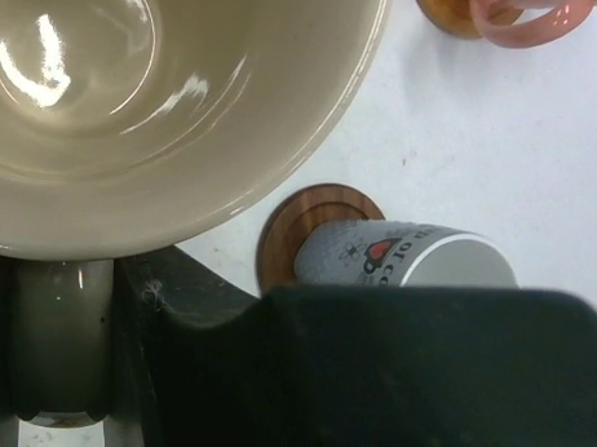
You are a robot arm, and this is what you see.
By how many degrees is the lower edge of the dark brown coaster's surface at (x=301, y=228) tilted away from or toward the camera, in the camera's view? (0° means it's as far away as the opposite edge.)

10° away.

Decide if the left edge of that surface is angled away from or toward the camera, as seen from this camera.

Toward.

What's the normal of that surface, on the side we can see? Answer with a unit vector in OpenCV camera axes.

[0.53, 0.15, -0.84]

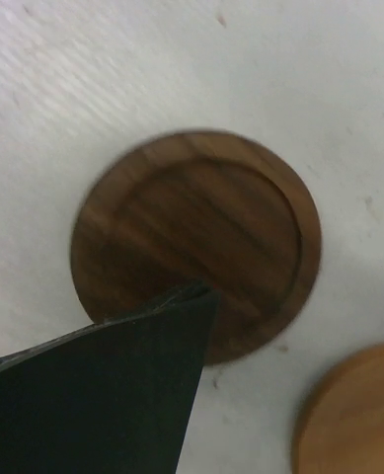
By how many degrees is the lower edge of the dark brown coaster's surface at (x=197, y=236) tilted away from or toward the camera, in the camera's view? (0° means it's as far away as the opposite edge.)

9° away.

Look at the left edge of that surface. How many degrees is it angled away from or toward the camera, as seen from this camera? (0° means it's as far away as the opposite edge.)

8° toward.

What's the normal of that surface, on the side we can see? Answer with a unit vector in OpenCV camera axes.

[0.12, 0.16, -0.98]

